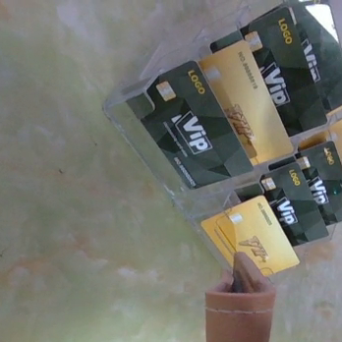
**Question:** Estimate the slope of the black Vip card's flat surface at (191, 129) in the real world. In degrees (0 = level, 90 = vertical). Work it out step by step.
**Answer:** Normal (right, down, forward): x=-0.23, y=0.62, z=-0.75
Up: x=0.76, y=-0.15, z=-0.64
Result: 78 deg.

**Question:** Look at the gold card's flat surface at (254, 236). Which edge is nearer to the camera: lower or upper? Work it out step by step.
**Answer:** Normal (right, down, forward): x=-0.06, y=0.52, z=-0.85
Result: Upper.

